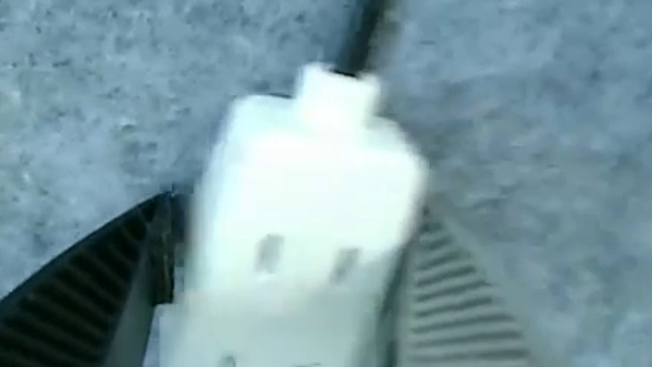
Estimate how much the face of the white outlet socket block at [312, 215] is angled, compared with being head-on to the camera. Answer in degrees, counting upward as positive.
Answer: -34
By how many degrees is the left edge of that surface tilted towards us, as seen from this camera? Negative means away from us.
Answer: 8
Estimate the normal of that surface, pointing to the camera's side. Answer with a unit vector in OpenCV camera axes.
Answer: x=0.14, y=0.51, z=-0.85
